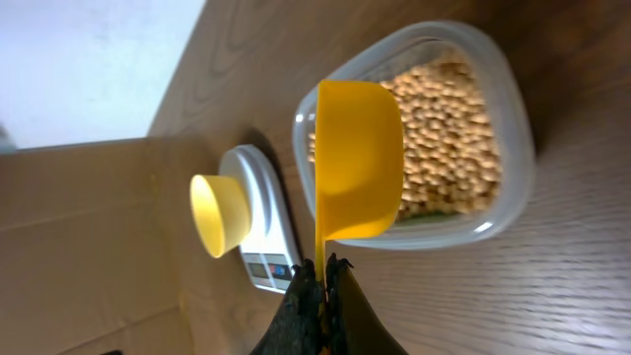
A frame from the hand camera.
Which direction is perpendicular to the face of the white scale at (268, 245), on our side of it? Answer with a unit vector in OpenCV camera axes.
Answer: x=-0.74, y=0.29, z=-0.60
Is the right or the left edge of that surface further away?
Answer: the left edge
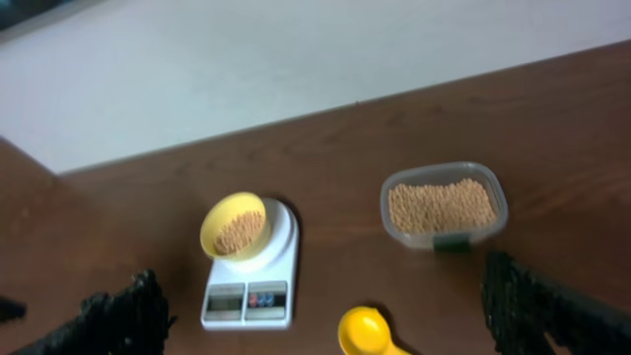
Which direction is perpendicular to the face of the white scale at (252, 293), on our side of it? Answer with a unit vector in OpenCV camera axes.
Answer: x=-0.31, y=-0.51, z=-0.80
